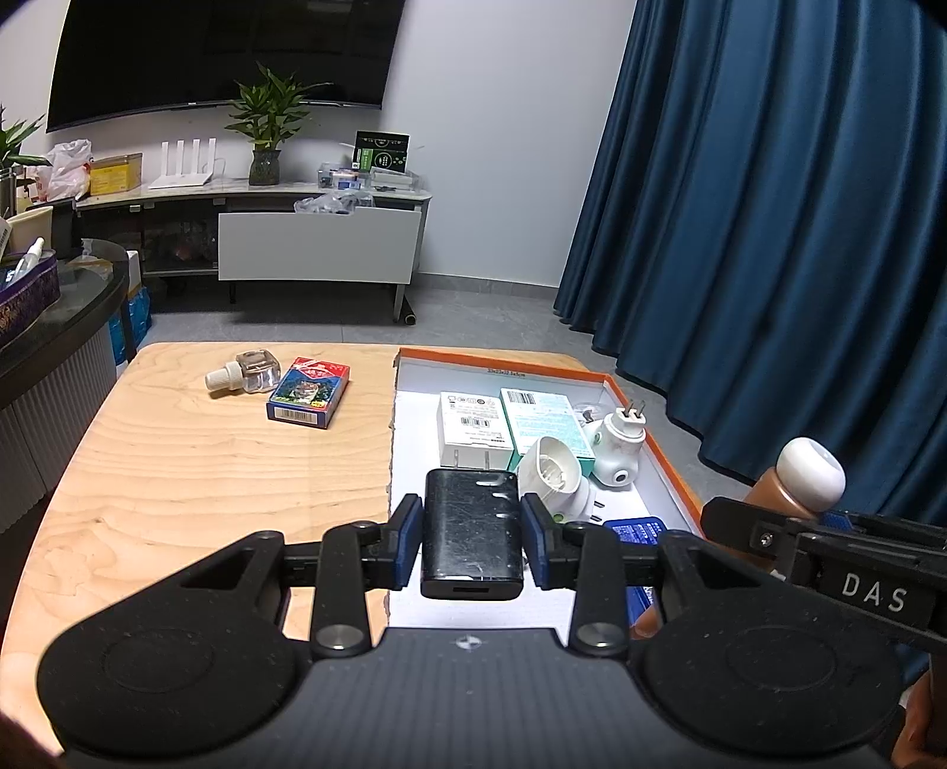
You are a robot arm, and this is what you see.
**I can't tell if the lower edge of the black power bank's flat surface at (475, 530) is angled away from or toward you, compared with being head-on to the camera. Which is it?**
toward me

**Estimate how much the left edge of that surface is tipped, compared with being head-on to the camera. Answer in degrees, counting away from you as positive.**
-3

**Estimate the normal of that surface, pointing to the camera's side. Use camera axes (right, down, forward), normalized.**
x=0.04, y=-0.77, z=-0.64

